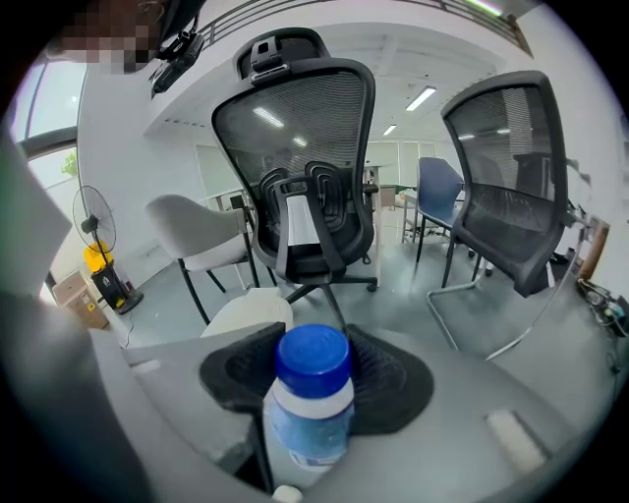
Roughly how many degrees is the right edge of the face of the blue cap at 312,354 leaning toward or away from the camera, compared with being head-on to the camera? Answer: Toward the camera by 3°.
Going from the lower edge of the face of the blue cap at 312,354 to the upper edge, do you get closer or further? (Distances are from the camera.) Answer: Further.
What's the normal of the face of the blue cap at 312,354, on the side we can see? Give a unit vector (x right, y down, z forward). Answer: x=-0.03, y=-0.86, z=-0.50
